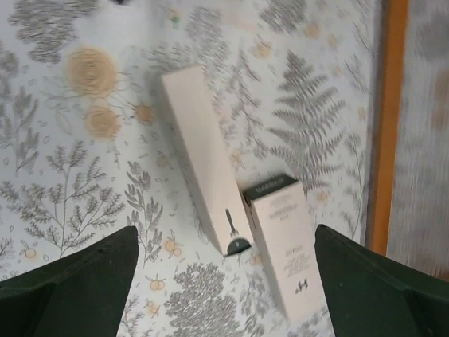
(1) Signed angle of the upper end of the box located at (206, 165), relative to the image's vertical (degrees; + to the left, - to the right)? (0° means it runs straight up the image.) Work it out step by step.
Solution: Ends: upper (178, 70); lower (233, 254)
Result: 17
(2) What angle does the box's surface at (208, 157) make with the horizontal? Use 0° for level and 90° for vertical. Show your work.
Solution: Normal (right, down, forward): x=0.31, y=0.17, z=-0.94
Up: x=0.29, y=0.18, z=-0.94
Result: 1°.
